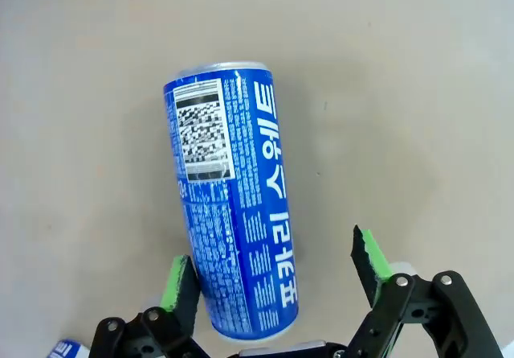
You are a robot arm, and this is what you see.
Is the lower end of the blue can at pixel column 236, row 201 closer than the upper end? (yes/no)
no
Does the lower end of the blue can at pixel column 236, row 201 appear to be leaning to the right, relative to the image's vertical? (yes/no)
yes
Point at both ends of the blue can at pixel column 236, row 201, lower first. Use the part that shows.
column 262, row 338 and column 215, row 64
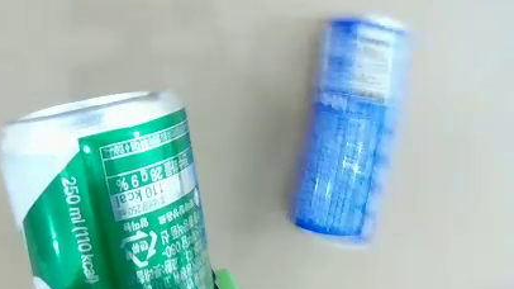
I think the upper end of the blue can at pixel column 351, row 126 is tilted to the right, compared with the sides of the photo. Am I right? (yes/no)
yes
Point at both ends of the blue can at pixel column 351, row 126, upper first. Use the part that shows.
column 367, row 14 and column 327, row 237
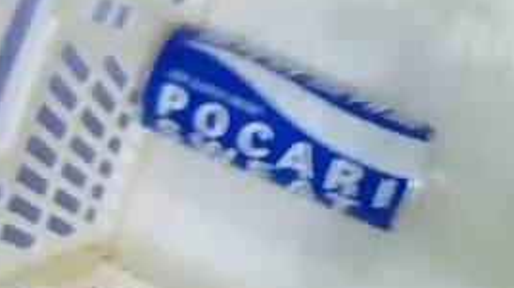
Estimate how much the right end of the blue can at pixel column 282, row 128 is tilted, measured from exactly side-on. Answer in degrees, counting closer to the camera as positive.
7
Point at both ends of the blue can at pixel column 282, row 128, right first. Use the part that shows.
column 414, row 188 and column 151, row 67
